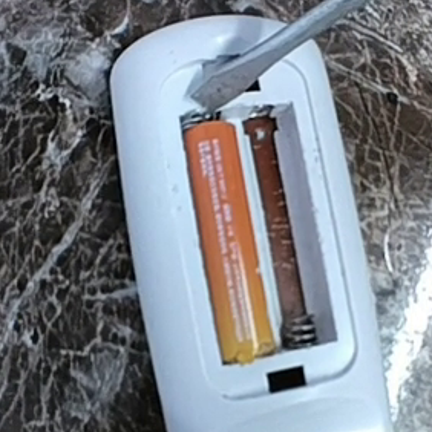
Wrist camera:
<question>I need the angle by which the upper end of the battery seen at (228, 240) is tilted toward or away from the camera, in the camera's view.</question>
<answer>7 degrees away</answer>
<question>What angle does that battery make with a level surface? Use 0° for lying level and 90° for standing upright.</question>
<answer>0 degrees</answer>
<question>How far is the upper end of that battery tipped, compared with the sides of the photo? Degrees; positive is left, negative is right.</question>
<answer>9</answer>
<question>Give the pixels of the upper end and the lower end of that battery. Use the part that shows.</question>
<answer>(208, 116) and (249, 363)</answer>
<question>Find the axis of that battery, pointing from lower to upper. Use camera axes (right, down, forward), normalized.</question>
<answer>x=-0.16, y=-0.97, z=0.17</answer>
